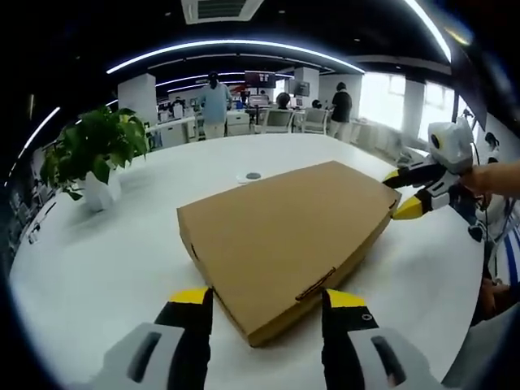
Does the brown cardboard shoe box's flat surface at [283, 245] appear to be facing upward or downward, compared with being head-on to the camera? Up.
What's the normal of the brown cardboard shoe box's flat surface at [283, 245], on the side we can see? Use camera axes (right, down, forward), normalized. (0.02, -0.85, -0.52)
